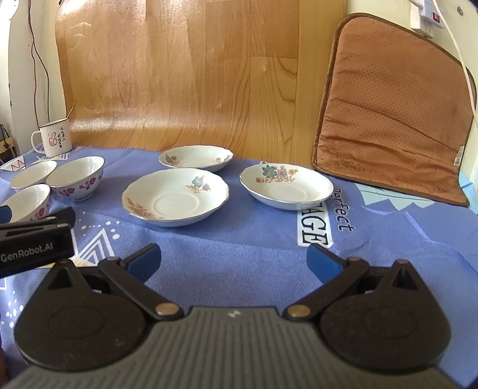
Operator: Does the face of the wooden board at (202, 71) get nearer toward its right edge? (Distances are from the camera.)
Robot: Yes.
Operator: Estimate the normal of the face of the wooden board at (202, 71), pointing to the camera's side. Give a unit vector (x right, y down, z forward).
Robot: (-0.23, 0.50, -0.83)
